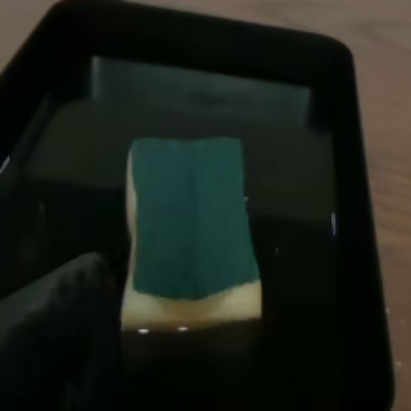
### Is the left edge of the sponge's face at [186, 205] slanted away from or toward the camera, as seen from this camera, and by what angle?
0°

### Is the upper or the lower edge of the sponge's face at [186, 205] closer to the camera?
Lower

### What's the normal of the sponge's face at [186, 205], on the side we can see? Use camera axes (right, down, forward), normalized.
x=0.02, y=-0.66, z=-0.75

